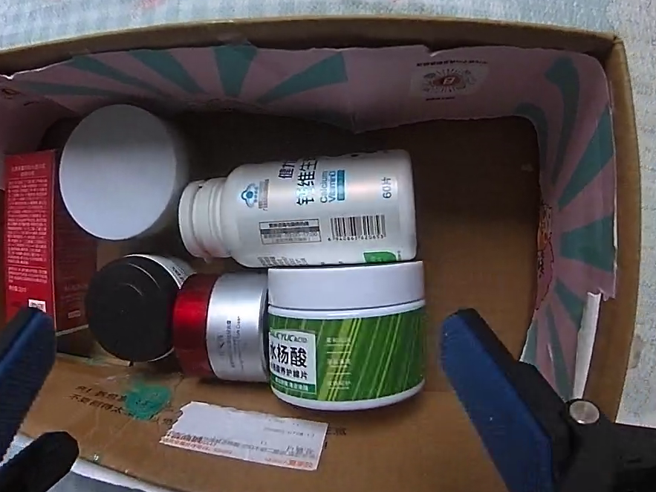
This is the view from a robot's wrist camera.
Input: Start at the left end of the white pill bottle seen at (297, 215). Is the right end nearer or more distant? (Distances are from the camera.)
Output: nearer
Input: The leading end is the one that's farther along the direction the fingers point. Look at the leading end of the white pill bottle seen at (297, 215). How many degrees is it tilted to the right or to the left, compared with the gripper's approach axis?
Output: 69 deg to the left
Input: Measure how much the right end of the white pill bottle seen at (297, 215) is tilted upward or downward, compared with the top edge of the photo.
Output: 6 deg upward
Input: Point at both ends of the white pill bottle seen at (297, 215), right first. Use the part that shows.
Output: (415, 202) and (179, 226)
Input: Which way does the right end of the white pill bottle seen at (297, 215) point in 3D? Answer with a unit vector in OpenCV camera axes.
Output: [0.97, -0.07, -0.24]
